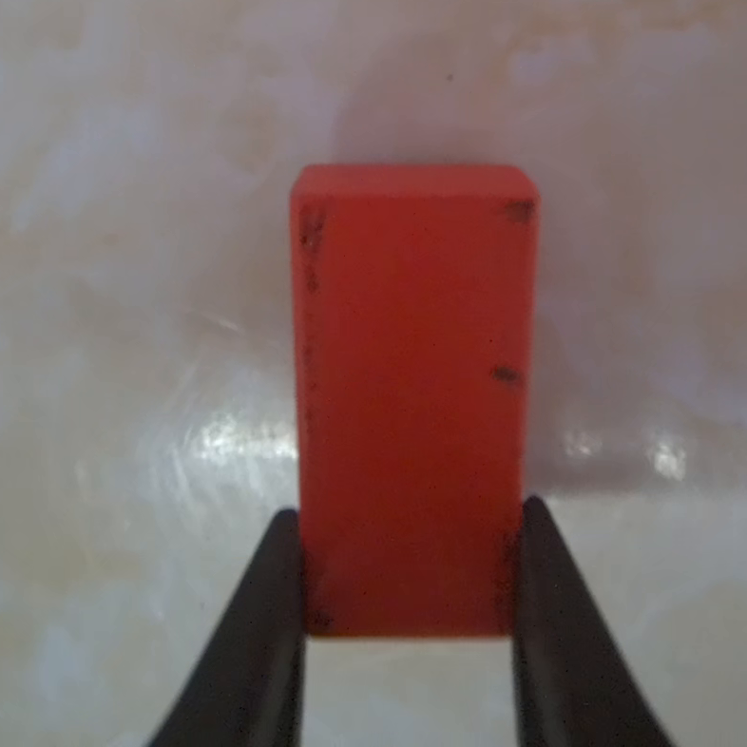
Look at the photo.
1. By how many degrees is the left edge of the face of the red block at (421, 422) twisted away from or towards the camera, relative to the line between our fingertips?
0 deg
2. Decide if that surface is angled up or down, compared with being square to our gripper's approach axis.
up
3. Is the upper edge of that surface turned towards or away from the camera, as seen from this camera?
towards
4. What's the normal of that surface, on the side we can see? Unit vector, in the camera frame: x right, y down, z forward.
(-0.03, 0.47, -0.88)
